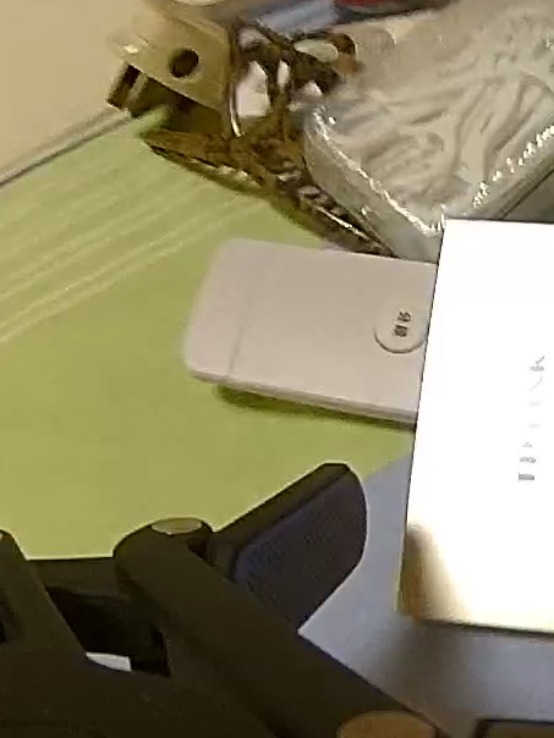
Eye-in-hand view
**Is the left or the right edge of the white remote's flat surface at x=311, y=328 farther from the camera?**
Left.

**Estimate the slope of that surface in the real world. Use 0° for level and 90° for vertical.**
9 degrees.

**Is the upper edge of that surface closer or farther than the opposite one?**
Farther.

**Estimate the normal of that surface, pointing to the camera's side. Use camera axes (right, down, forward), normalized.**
(-0.31, -0.39, -0.87)

